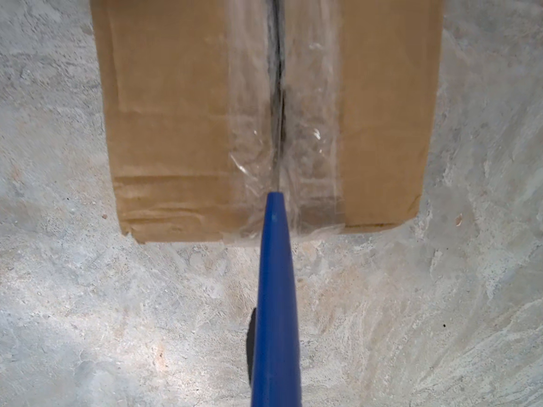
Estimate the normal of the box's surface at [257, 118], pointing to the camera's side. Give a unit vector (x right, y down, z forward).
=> x=0.16, y=-0.04, z=-0.99
